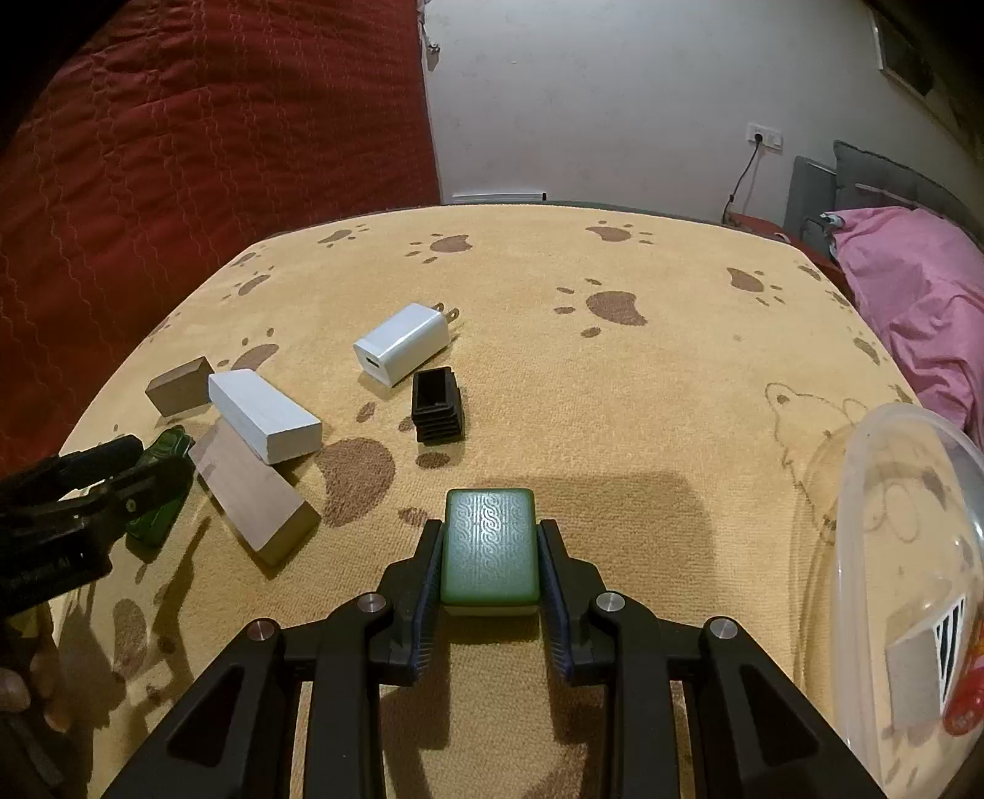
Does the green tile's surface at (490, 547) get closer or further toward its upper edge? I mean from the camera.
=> further
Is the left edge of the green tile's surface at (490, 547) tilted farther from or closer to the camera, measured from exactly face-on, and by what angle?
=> 3 deg farther
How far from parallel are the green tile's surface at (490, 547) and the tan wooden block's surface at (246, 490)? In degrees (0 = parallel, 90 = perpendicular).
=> 5 deg
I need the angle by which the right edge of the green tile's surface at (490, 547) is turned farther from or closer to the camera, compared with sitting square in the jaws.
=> 3 deg closer
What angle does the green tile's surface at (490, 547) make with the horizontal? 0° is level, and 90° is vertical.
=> 3 deg
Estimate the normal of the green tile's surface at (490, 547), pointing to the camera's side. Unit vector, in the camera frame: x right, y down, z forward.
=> (-0.05, -0.74, -0.68)
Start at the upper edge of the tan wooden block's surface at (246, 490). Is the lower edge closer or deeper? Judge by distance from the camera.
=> closer
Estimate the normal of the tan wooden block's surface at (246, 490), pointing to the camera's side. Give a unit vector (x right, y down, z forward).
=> (-0.10, -0.68, -0.72)
